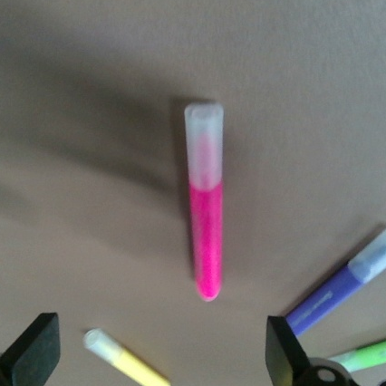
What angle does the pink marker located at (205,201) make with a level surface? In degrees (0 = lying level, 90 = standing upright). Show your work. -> Ends: upper (201,103); lower (209,300)
Axis, lower to upper (right, down, forward): (-0.05, -0.75, -0.66)
Up: (0.01, 0.68, -0.74)
Result: 1°.
